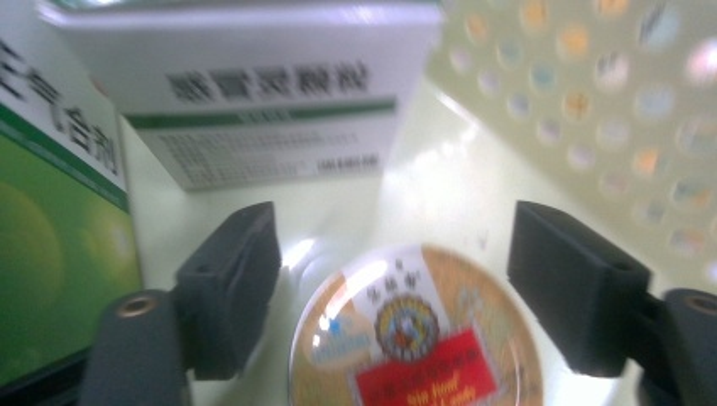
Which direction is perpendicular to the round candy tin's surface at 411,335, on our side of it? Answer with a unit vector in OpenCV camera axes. [0.13, -0.29, -0.95]
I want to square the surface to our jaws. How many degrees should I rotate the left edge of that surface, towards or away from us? turn it 8° away from us
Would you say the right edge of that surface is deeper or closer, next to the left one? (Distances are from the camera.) deeper
